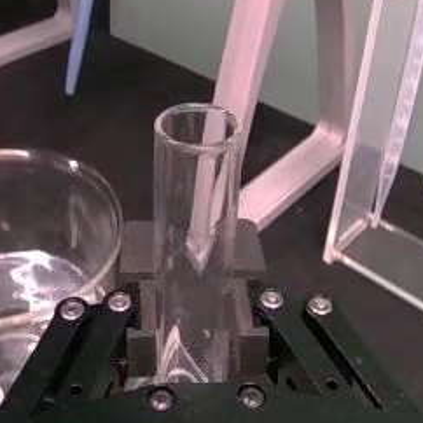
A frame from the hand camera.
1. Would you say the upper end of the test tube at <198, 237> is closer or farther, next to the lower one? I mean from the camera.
Closer
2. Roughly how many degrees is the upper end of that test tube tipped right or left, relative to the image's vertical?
Right by 2 degrees
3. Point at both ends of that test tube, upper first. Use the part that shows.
<202, 103> and <193, 385>
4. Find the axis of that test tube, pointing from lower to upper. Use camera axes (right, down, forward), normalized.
x=0.04, y=-0.87, z=-0.49
